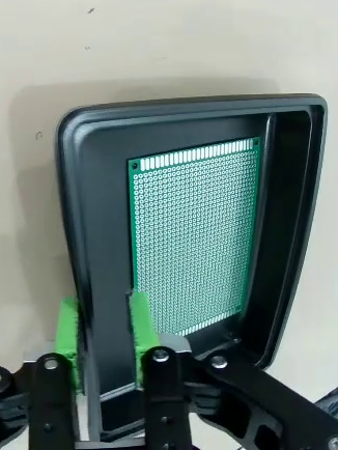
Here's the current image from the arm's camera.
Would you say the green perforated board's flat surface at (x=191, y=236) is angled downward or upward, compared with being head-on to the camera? Down.
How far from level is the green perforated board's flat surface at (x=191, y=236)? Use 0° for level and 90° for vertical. 2°.
